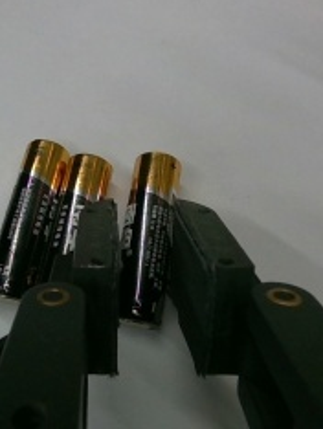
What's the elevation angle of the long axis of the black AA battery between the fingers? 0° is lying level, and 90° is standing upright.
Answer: 5 degrees
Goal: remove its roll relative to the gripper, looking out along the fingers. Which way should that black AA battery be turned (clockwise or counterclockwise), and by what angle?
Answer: turn it 9 degrees counterclockwise
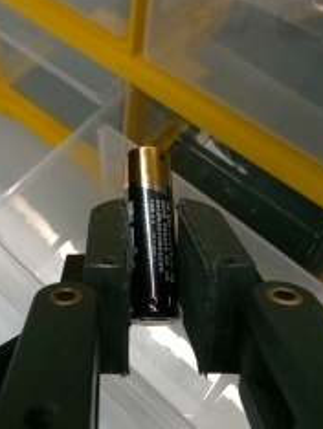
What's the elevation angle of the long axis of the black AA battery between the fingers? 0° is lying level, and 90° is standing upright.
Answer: 5 degrees
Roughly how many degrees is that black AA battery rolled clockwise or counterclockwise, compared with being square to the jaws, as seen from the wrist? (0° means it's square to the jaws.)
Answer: 3 degrees counterclockwise
